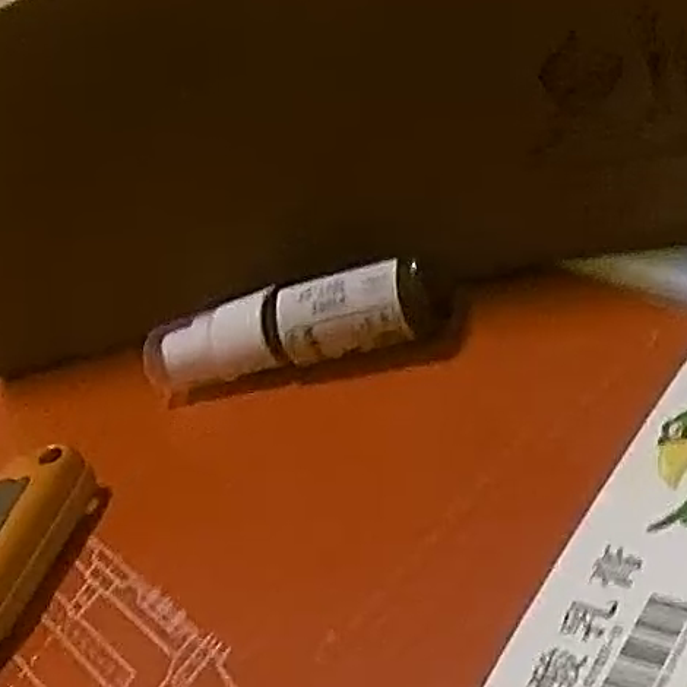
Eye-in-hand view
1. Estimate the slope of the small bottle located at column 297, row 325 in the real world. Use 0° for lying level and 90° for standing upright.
3 deg.
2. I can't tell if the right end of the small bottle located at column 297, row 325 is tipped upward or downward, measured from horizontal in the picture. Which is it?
Up.
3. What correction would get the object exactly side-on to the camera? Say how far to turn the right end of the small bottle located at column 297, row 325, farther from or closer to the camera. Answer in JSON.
{"turn": "farther", "degrees": 32}
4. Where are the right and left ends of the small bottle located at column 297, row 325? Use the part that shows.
column 451, row 290 and column 145, row 367
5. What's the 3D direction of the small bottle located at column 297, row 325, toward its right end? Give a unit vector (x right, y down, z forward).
(0.86, -0.16, -0.48)
